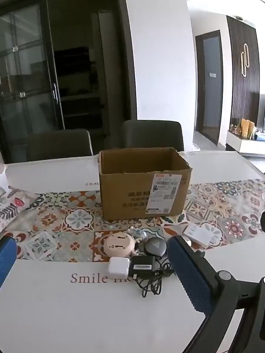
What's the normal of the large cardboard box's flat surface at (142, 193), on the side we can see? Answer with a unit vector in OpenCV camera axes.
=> (0.14, 0.52, -0.85)
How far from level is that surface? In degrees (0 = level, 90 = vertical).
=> 90°
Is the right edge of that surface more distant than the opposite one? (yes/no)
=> yes
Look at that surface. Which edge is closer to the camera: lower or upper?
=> the upper edge
